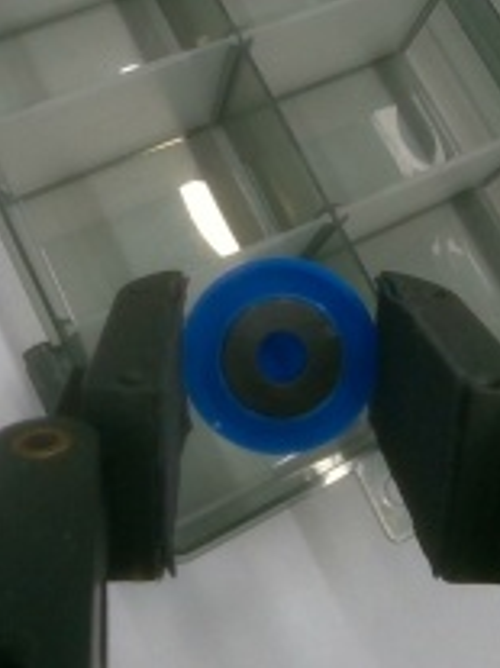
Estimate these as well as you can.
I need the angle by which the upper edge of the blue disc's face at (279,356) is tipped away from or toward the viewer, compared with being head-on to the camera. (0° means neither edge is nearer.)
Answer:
Toward by 5°.
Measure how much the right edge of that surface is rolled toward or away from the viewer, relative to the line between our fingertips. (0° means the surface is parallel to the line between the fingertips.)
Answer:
Toward by 4°.
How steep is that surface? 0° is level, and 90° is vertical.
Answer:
17°.
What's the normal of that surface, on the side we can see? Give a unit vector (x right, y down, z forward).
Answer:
[-0.01, 0.05, -1.00]
